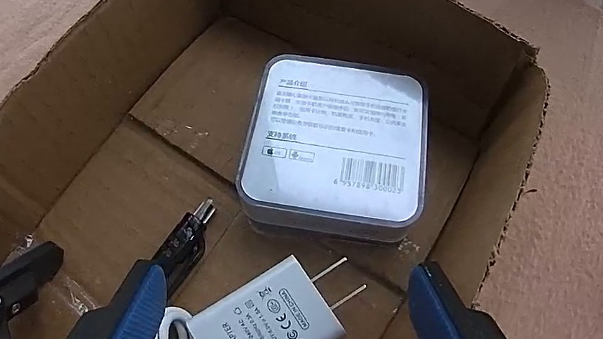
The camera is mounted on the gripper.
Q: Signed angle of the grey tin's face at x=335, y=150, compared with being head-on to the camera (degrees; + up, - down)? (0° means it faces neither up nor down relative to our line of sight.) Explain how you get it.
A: Normal (right, down, forward): [-0.02, -0.41, -0.91]
Result: 27
